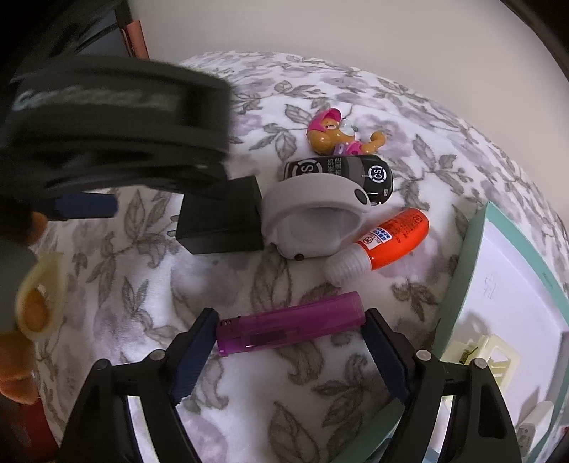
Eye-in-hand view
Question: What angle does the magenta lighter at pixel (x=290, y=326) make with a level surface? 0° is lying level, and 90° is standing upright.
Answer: 1°

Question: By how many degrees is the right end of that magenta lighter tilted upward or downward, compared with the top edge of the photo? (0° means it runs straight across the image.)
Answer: upward by 13°

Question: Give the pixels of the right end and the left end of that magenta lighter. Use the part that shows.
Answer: (x=362, y=306) and (x=216, y=340)

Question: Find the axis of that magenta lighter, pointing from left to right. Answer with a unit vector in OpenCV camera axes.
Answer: (0.97, -0.22, 0.06)

